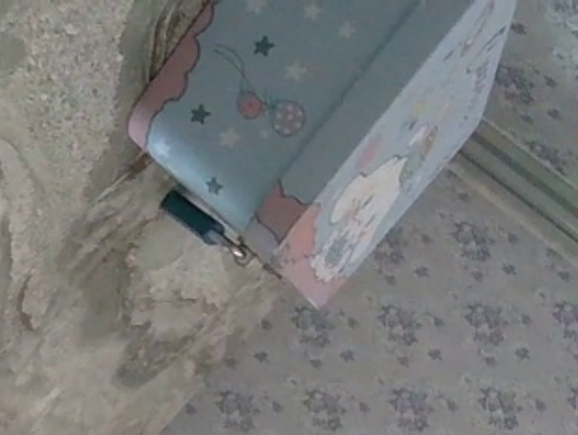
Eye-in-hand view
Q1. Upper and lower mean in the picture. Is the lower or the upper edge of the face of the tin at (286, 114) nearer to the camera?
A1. lower

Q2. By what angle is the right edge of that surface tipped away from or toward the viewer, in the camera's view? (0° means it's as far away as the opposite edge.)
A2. toward by 12°

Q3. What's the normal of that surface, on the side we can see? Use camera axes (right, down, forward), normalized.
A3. x=-0.19, y=-0.24, z=-0.95

